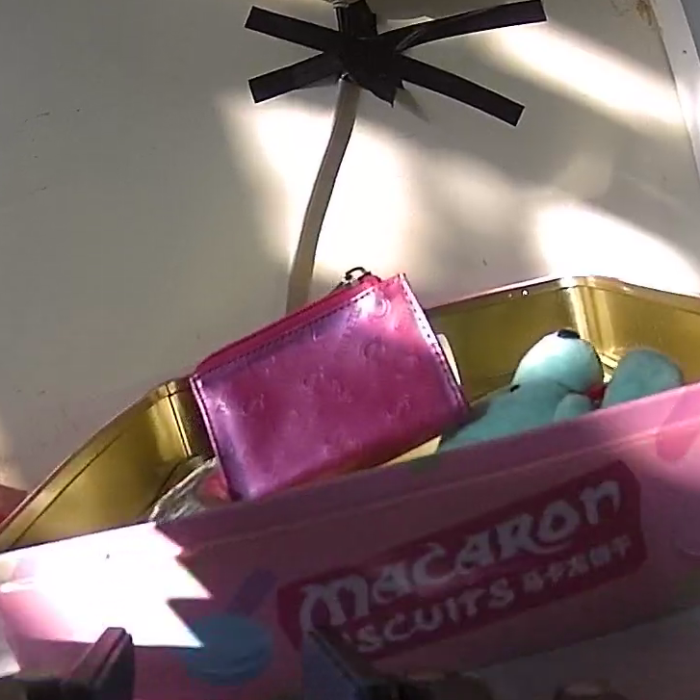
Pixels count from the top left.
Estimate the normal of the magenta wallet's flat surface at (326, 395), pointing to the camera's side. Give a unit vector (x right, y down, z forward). x=-0.23, y=-0.28, z=-0.93
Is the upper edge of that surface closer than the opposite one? no
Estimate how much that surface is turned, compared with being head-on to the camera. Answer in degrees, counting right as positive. -15
